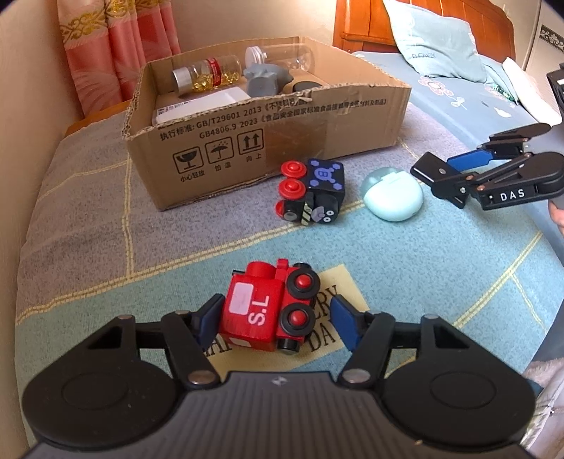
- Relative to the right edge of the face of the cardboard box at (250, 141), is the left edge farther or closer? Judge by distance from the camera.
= Closer
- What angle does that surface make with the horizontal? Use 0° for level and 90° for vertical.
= 89 degrees
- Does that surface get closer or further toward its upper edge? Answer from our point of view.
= Closer
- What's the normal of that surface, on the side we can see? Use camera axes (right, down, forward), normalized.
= (0.40, 0.73, -0.55)
